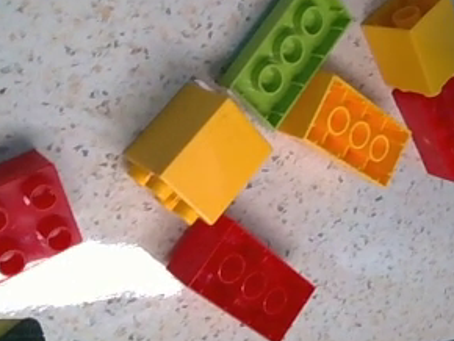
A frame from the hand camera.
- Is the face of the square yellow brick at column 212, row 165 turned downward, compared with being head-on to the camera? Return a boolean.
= True
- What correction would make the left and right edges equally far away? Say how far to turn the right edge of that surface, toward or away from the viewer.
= Turn it 31 degrees toward the viewer.
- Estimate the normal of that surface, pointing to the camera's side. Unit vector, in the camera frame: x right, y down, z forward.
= [0.52, 0.26, -0.82]
